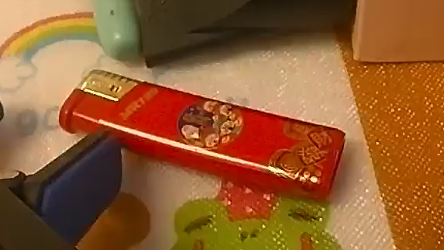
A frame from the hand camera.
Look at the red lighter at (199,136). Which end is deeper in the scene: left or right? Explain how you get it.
Ends: left (65,87); right (336,178)
Axis, right to left (right, down, forward): x=-0.91, y=-0.29, z=0.29
Result: left

